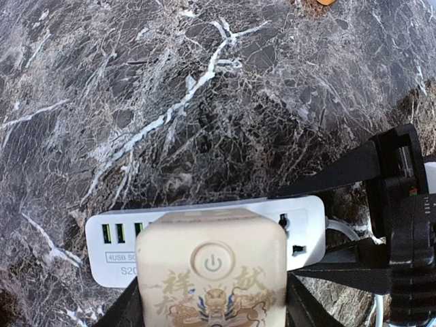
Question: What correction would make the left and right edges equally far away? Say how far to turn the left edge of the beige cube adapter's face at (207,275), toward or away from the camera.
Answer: Turn it away from the camera by 2 degrees.

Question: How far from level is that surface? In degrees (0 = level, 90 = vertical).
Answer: 2 degrees.

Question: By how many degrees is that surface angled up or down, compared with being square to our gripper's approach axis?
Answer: Up by 31 degrees.

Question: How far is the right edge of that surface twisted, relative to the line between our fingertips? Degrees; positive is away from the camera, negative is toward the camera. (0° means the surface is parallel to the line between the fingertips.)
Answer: 4

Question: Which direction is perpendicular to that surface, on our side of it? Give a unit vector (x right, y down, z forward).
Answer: x=0.08, y=-0.14, z=-0.99

